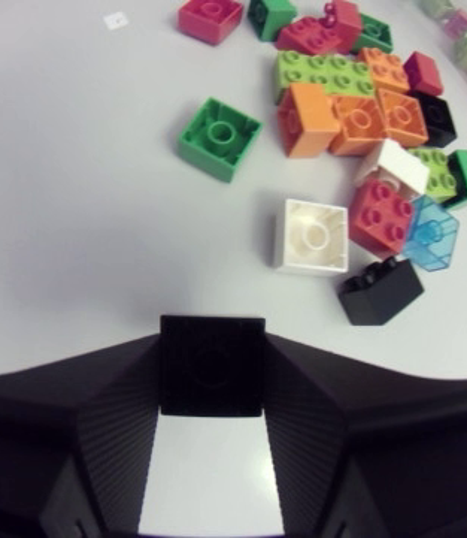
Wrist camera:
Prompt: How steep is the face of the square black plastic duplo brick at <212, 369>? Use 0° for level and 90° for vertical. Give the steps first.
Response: Normal (right, down, forward): [0.04, 0.05, -1.00]
Up: [0.14, -0.15, -0.98]
Result: 13°

